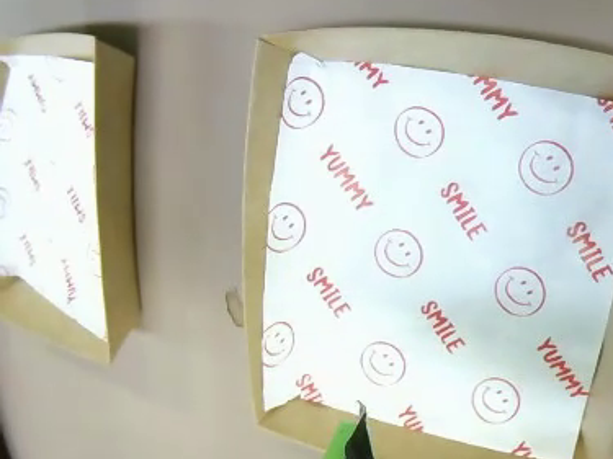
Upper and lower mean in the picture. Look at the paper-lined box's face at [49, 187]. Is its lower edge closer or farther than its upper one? Farther
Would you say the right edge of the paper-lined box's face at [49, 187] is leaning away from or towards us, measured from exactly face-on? Towards us
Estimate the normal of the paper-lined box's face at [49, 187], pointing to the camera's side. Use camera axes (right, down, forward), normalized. [-0.49, 0.23, -0.84]
